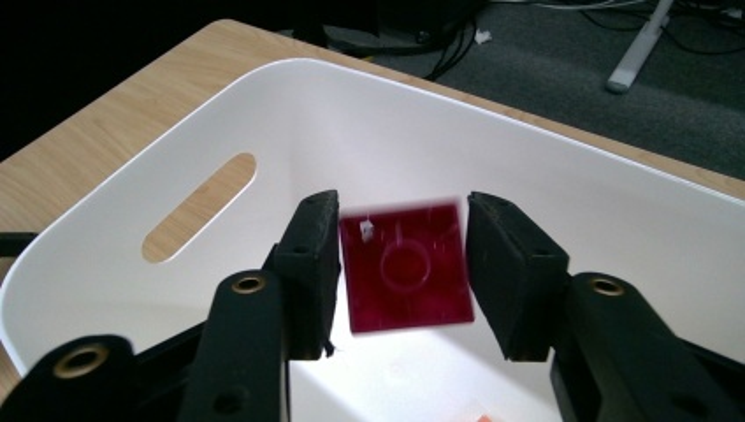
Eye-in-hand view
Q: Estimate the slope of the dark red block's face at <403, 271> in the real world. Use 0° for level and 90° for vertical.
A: 37 degrees
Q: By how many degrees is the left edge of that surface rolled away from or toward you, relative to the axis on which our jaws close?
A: 3 degrees away
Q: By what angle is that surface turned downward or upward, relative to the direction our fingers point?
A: 17 degrees up
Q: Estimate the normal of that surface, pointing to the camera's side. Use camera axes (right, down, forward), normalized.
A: x=-0.04, y=0.02, z=-1.00
